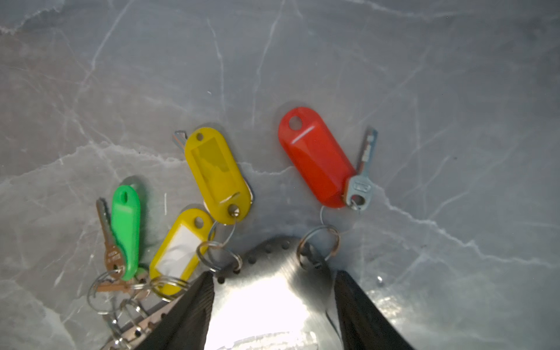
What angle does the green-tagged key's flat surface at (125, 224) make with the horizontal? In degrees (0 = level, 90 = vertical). 9°
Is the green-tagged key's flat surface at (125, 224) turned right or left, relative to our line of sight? left
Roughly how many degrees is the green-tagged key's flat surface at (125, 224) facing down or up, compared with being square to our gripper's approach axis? 26° up
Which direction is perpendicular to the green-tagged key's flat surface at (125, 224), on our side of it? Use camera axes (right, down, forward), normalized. [-0.24, 0.03, -0.97]
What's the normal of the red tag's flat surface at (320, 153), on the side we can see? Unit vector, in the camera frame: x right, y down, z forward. [0.04, 0.08, -1.00]
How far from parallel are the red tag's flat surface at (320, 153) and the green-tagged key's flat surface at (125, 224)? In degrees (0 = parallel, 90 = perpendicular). 17°
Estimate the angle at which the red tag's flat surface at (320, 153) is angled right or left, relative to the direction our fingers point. 0°
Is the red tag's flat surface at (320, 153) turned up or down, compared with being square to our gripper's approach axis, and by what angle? 24° up
